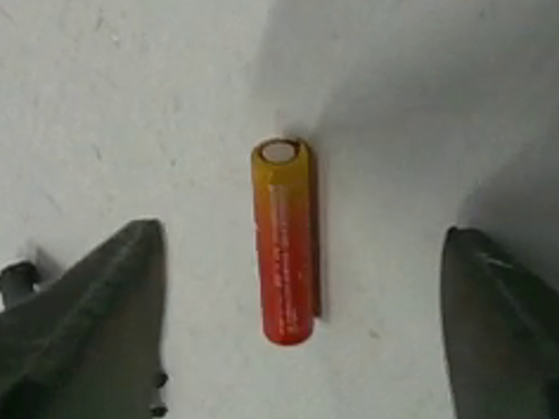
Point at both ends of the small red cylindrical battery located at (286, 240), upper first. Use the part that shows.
(280, 138) and (292, 344)
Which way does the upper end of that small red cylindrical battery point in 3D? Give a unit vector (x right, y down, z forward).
(-0.05, -0.80, -0.60)
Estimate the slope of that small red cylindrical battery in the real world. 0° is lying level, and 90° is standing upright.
0°
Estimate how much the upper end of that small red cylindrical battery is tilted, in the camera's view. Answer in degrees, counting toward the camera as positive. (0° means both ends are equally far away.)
39
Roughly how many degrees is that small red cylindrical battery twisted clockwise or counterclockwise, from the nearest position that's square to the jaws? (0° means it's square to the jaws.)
Counterclockwise by 2°
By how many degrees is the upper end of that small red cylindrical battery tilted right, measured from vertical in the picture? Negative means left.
-3
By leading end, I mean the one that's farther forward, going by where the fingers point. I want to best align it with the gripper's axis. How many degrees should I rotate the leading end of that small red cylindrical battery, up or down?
Turn it down by 72°
